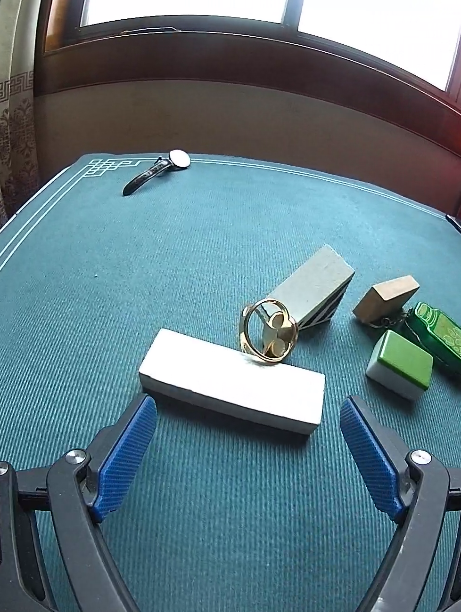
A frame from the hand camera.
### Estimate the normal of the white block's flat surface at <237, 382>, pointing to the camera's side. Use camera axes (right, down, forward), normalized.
x=0.11, y=-0.66, z=-0.74

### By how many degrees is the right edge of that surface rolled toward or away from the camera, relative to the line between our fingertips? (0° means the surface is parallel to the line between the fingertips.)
away from the camera by 8 deg

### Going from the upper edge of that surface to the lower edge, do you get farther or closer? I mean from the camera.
closer

